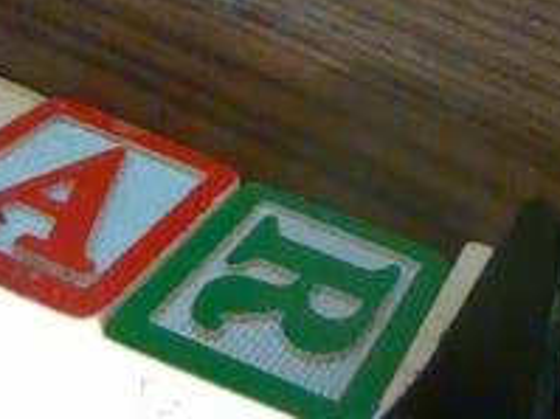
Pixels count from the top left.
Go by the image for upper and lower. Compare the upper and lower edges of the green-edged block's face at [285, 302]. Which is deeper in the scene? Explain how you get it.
Normal (right, down, forward): (0.08, -0.75, -0.66)
Result: The upper edge.

